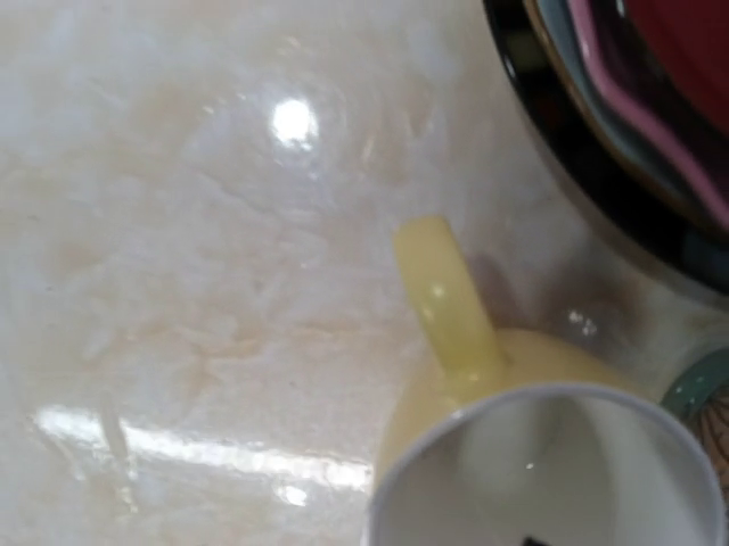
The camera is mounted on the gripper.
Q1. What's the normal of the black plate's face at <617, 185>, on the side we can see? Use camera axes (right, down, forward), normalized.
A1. [-0.17, 0.17, -0.97]

